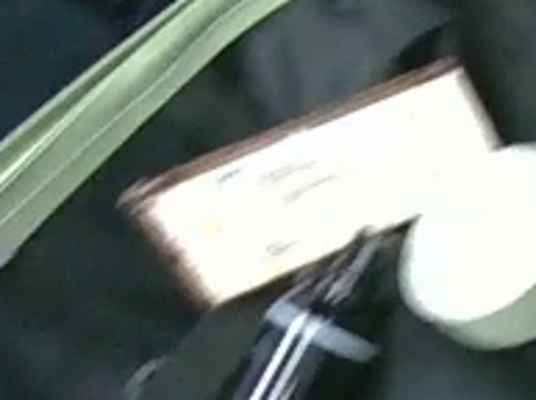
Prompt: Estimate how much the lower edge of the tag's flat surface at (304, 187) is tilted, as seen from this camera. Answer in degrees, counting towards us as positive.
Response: -12

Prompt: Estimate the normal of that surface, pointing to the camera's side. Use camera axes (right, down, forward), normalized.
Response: [-0.08, 0.21, -0.97]

